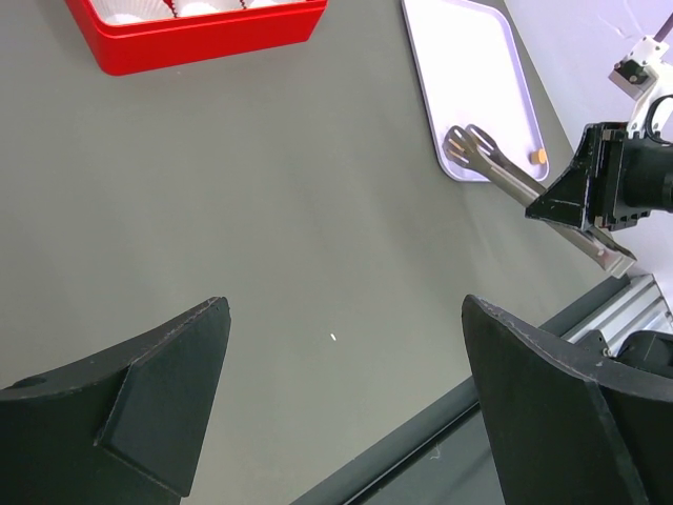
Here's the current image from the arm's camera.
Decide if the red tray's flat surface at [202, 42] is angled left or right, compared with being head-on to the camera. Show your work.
Normal (right, down, forward): [0.47, 0.88, -0.02]
Result: Right

